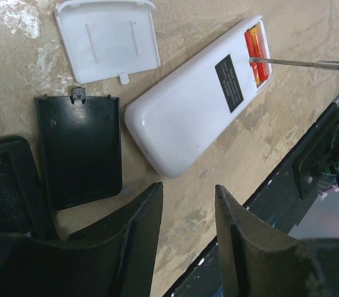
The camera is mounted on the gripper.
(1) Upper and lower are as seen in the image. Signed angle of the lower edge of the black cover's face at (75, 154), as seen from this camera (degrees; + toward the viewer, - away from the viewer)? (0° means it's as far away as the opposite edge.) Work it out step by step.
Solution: Normal (right, down, forward): (0.58, 0.21, -0.79)
Result: -14
